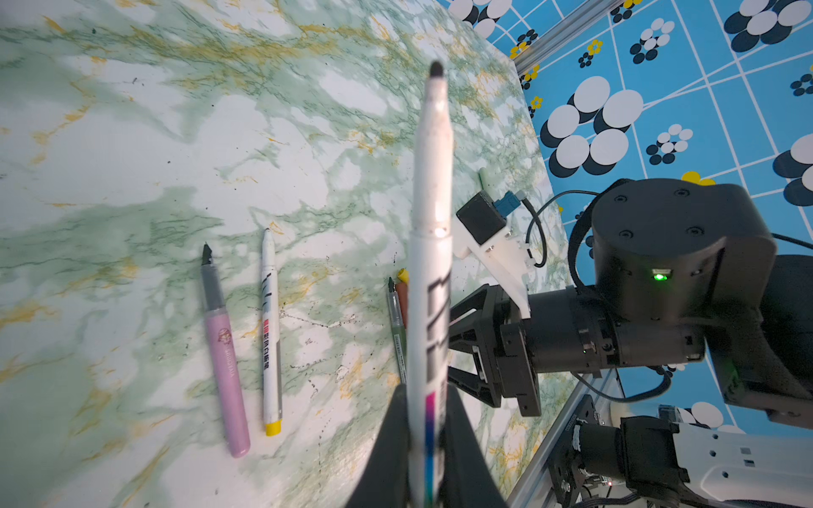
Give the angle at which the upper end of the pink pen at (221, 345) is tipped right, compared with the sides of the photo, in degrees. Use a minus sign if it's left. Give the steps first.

Ends: upper (204, 244); lower (240, 457)
Result: -10

